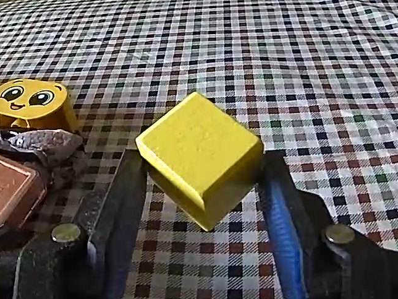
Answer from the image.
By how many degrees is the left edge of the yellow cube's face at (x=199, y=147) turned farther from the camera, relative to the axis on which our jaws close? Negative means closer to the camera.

3

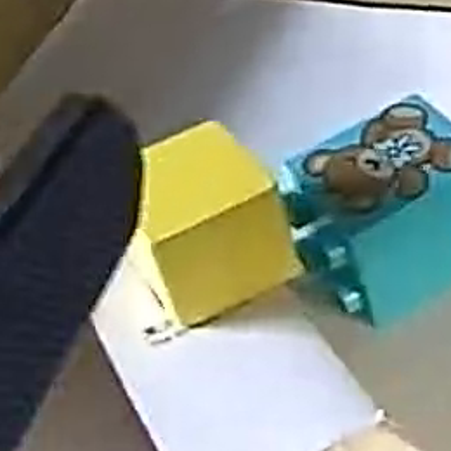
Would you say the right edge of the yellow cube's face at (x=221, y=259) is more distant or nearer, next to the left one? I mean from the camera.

more distant

